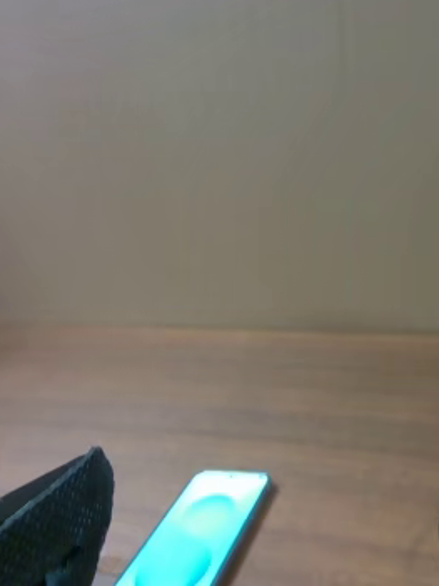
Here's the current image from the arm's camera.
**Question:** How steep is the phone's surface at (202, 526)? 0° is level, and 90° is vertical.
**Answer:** 2 degrees

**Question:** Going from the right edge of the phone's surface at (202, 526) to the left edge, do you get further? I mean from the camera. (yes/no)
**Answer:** yes

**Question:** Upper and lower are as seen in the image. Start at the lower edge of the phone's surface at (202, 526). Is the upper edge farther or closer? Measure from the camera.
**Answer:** farther

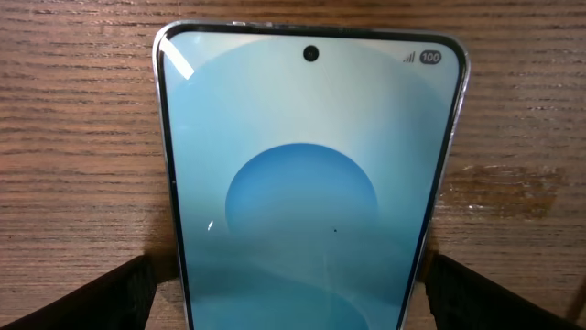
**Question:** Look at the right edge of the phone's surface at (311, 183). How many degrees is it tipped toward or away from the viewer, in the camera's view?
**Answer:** 4 degrees away

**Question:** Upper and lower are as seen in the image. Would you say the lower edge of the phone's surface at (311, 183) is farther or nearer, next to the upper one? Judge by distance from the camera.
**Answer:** farther

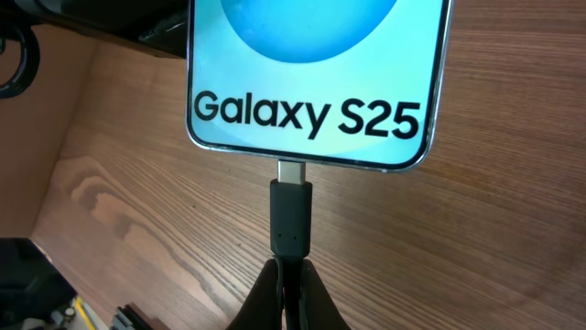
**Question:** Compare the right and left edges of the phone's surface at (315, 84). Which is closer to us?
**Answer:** right

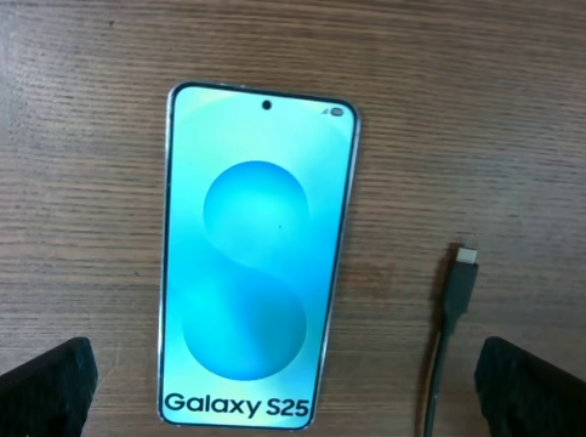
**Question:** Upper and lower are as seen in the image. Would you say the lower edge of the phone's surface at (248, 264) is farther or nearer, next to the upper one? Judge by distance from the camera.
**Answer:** farther

